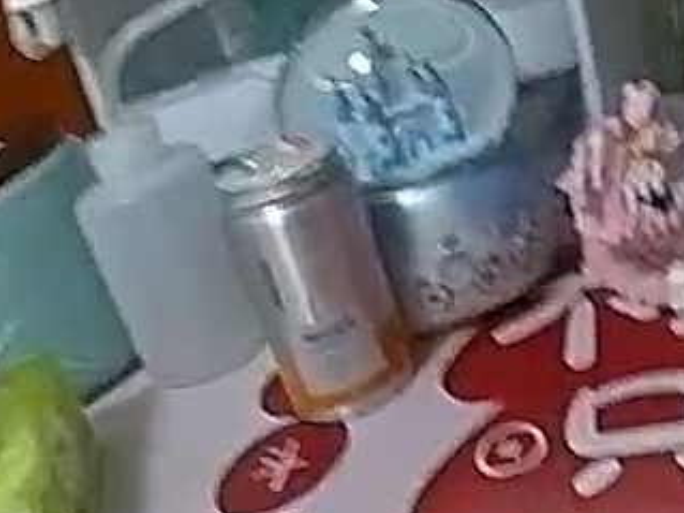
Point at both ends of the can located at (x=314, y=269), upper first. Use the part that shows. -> (x=276, y=138) and (x=355, y=401)
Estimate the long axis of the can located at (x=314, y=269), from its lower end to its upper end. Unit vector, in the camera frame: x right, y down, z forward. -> (-0.29, -0.92, -0.27)
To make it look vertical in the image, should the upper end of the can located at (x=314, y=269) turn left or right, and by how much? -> turn it right by 17°
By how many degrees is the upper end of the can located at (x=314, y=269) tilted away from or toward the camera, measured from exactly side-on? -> toward by 16°
